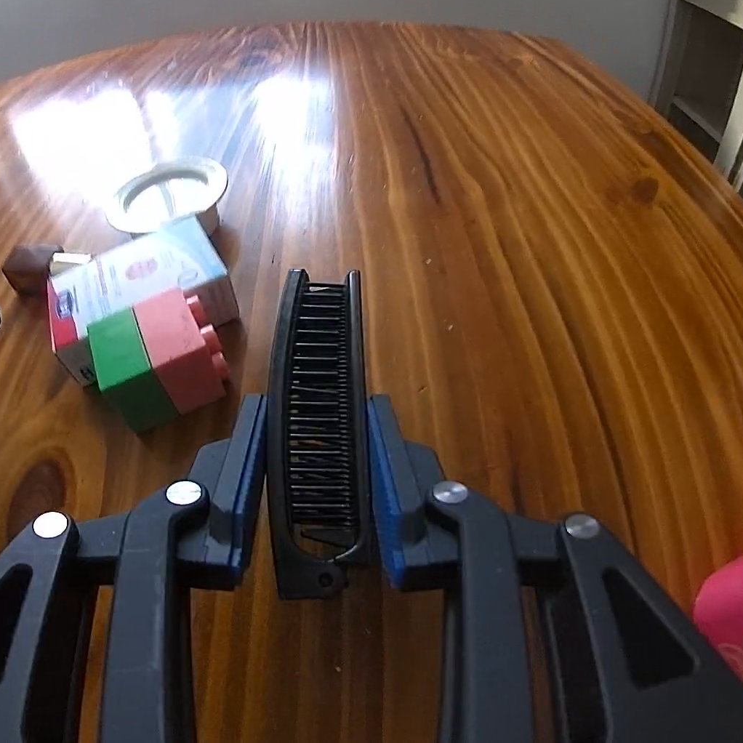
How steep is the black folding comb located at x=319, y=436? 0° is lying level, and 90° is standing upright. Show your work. Ends: lower x=319, y=600; upper x=318, y=269
Axis, upper to lower (right, down, forward): (0.07, 0.87, -0.49)
Up: (0.04, -0.55, -0.83)
Result: 4 deg
